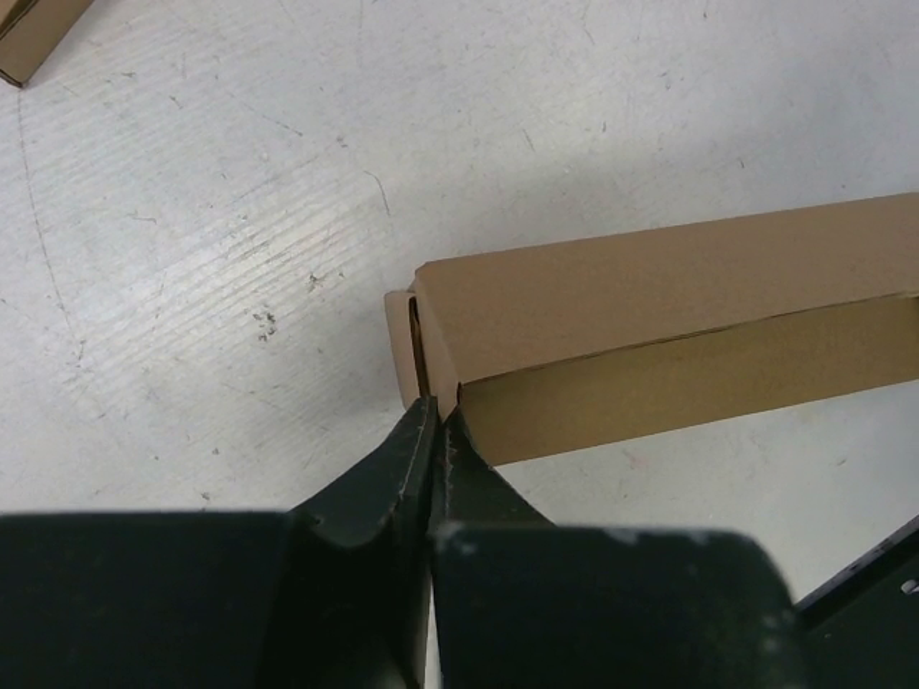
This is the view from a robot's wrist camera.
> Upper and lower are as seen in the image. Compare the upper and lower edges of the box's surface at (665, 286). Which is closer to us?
Lower
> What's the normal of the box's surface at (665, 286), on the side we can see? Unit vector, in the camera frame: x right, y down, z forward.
x=-0.03, y=-0.74, z=-0.67
